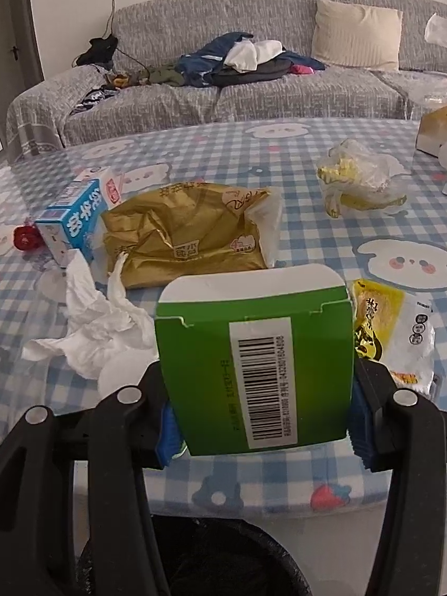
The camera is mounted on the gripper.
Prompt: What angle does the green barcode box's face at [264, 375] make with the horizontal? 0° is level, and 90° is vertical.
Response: 58°.

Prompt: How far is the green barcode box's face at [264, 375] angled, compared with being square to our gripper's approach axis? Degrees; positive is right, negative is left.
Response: 5

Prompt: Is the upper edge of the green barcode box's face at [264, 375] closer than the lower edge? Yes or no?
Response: Yes.

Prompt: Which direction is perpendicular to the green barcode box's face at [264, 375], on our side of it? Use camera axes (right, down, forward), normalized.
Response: [-0.05, 0.30, -0.95]

